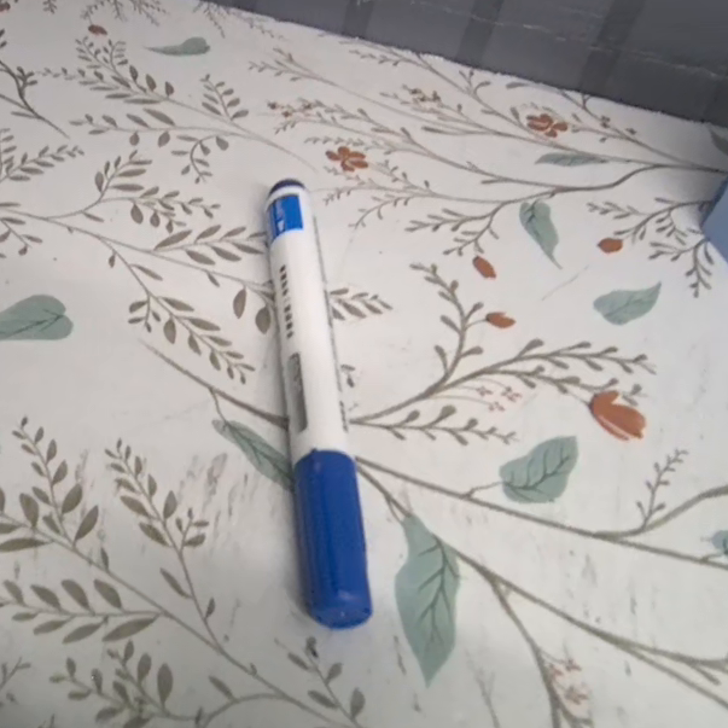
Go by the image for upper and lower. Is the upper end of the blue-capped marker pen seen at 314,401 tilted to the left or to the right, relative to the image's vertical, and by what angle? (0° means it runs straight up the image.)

8° left.

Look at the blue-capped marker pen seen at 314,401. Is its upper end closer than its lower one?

No.

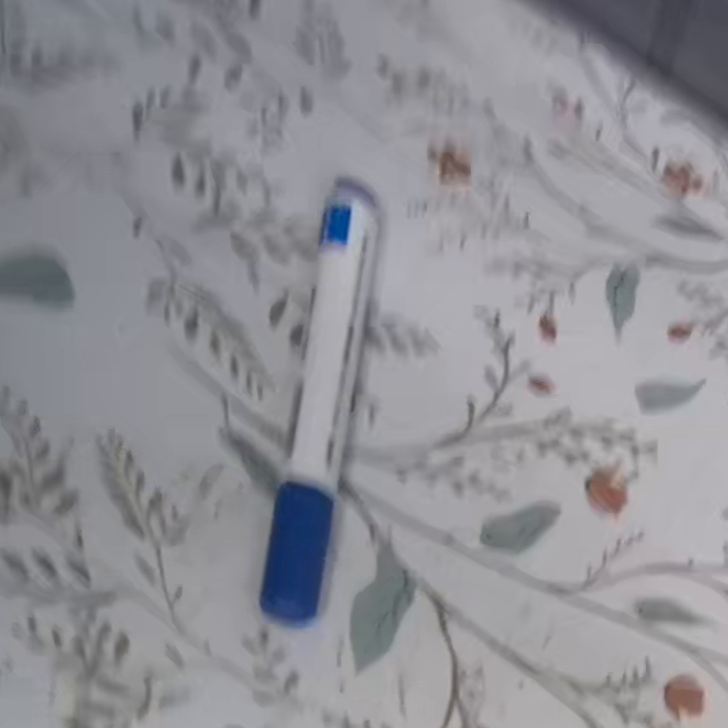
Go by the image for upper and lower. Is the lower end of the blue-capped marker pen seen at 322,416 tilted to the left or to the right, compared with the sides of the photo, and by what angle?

9° left.

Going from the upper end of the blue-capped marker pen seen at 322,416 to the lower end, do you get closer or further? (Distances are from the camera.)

Closer.

